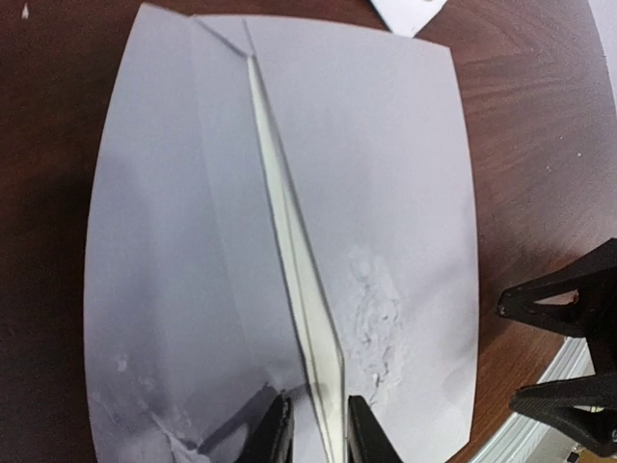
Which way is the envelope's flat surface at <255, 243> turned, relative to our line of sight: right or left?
Right.

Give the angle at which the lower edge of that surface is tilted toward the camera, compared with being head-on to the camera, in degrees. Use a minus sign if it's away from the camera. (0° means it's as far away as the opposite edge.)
-5

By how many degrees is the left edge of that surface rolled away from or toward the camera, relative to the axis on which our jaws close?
Toward by 30°.

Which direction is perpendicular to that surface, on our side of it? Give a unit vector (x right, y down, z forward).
[0.47, 0.05, -0.88]

